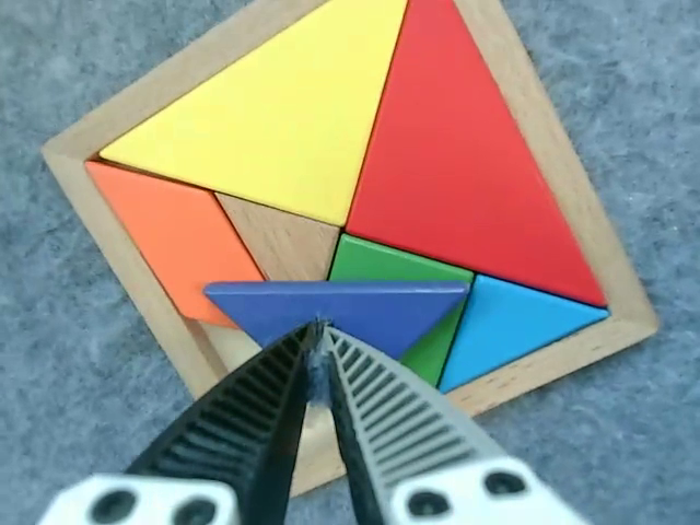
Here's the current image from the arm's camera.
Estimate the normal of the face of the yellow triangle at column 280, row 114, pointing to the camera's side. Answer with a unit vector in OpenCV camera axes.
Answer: [-0.13, 0.13, -0.98]
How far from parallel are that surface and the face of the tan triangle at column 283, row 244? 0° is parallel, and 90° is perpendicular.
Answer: 4 deg.
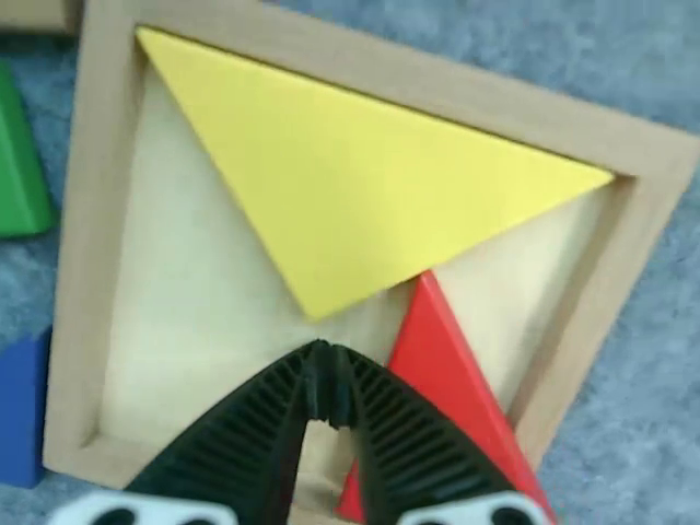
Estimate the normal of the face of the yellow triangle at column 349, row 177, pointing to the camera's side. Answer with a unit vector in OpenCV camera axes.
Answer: [-0.08, 0.31, -0.95]
